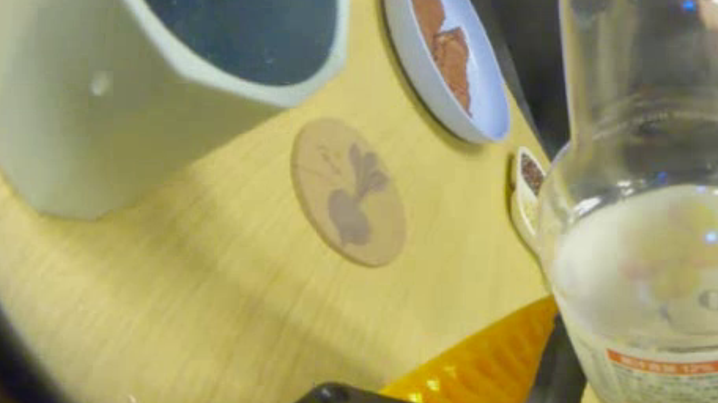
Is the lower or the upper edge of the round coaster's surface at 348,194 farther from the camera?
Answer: the upper edge
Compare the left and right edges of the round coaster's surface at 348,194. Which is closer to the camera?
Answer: the left edge
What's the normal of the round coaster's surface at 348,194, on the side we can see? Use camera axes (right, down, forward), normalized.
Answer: (0.77, -0.34, -0.54)
